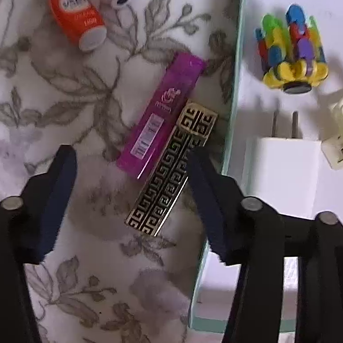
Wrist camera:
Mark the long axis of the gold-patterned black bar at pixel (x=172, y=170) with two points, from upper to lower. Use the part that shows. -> (x=199, y=104) and (x=141, y=233)
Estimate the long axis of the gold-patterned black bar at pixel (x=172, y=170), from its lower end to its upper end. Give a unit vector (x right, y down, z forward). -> [0.40, -0.91, -0.13]
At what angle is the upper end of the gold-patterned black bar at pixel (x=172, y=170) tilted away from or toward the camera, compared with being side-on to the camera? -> toward the camera by 8 degrees
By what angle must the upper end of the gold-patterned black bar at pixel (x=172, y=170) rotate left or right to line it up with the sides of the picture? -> turn it left by 24 degrees
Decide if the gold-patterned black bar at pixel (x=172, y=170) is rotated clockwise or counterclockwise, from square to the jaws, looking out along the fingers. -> clockwise
